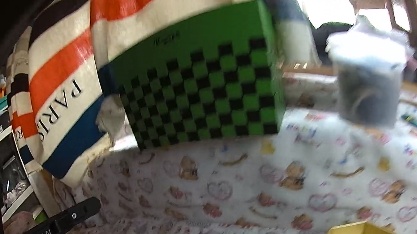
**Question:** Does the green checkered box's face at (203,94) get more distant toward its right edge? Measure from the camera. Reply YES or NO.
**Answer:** NO

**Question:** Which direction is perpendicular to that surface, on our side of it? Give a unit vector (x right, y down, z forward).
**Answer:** (-0.39, 0.30, -0.87)

